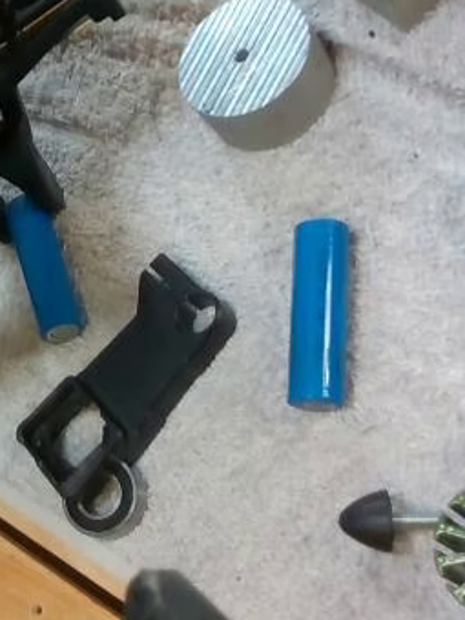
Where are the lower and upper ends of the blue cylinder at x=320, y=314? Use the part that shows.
x=315, y=408 and x=325, y=219
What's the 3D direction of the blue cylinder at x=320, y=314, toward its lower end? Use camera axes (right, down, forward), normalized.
[-0.06, 0.96, -0.29]
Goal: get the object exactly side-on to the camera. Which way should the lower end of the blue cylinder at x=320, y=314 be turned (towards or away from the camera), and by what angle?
Turn it away from the camera by 17 deg
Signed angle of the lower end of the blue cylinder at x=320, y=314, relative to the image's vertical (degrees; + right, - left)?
-3
